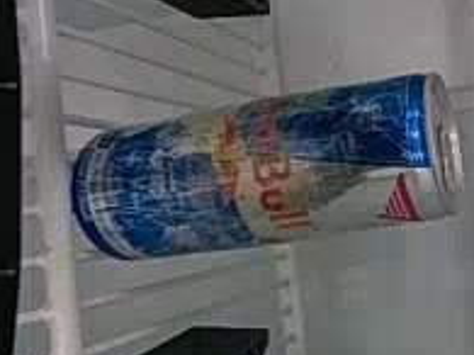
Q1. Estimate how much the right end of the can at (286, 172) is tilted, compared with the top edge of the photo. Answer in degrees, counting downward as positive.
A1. -9

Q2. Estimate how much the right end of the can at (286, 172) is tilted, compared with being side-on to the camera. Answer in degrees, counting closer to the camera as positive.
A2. 29

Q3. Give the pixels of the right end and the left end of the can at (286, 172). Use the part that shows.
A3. (460, 144) and (73, 207)

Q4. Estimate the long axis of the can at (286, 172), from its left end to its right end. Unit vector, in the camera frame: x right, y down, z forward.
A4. x=0.84, y=-0.15, z=-0.52

